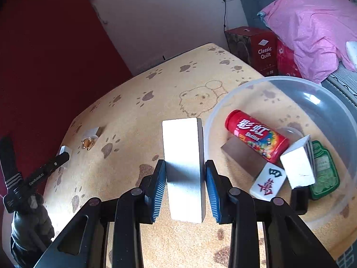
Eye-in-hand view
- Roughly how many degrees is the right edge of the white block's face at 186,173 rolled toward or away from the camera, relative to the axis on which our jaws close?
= toward by 18°
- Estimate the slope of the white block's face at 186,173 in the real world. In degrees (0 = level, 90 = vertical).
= 39°
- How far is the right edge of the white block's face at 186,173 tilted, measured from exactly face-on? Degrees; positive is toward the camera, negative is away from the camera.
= 19
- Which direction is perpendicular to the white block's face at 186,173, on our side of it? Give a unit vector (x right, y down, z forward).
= [-0.36, 0.03, -0.93]
